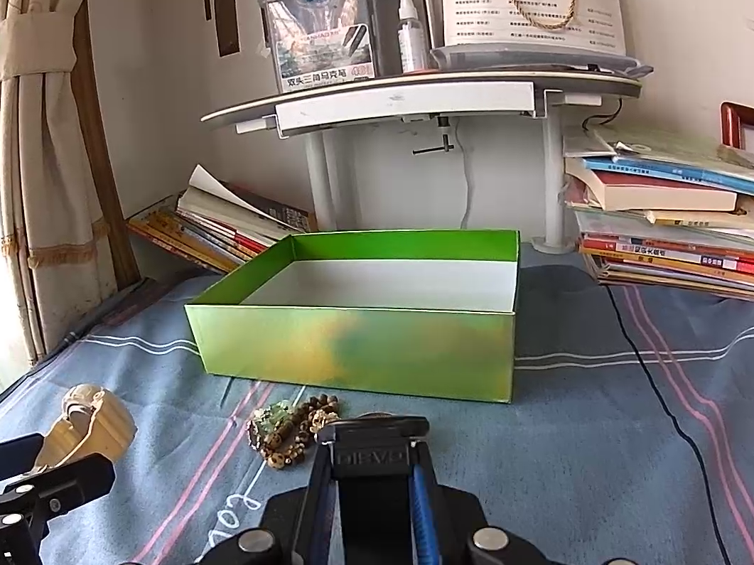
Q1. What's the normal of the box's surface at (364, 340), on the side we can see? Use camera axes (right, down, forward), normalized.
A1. x=-0.31, y=0.39, z=-0.87

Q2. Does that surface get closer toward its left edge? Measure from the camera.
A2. No

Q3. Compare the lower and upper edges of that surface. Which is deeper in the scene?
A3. The lower edge

